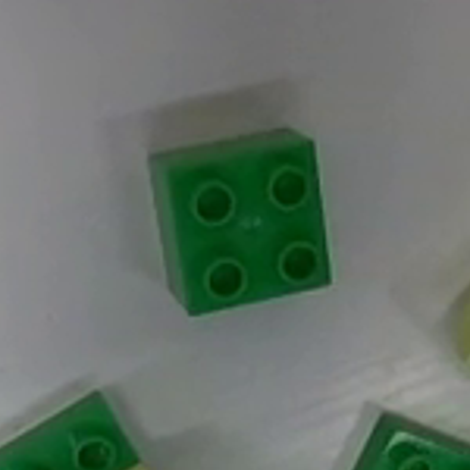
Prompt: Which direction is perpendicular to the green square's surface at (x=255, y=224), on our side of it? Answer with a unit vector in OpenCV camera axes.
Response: (0.24, 0.21, -0.95)

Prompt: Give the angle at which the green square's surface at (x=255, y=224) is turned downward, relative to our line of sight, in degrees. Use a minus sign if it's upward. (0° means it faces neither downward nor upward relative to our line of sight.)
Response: 12

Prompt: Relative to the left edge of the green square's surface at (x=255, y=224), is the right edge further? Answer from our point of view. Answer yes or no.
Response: Yes.

